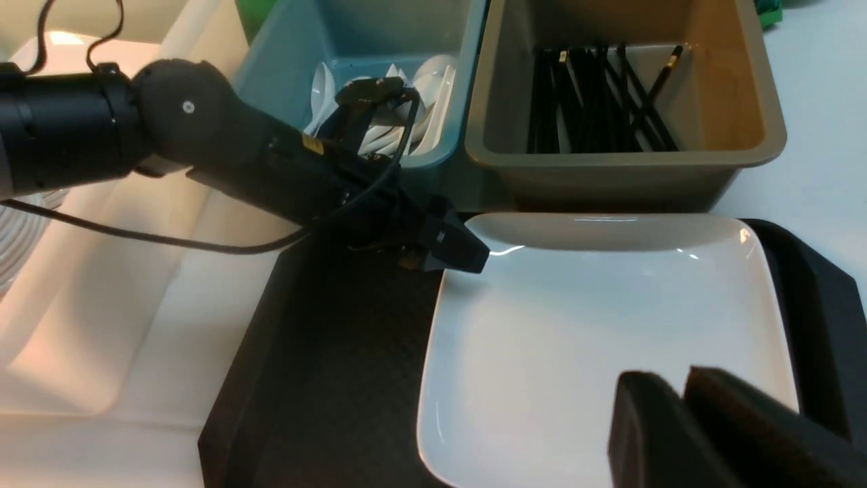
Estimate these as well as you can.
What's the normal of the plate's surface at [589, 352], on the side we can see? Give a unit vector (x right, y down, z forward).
(-0.19, -0.62, -0.76)
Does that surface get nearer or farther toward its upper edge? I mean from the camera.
farther
